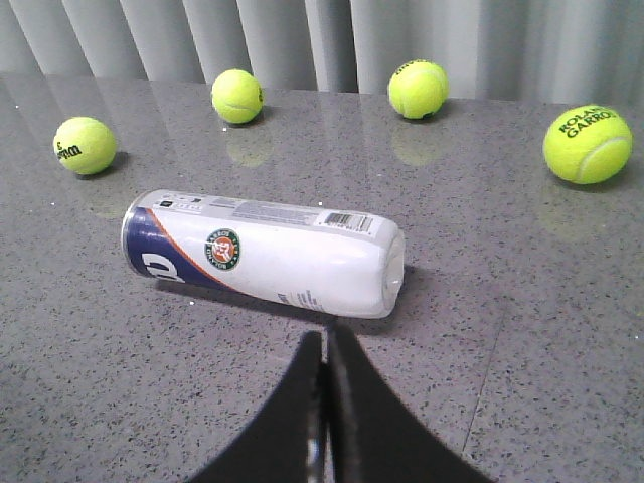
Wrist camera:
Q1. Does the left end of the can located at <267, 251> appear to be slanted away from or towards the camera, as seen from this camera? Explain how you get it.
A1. Ends: left <122, 226>; right <403, 275>
Axis, right to left (right, down, forward): [-0.93, -0.15, 0.35]
Result: Away

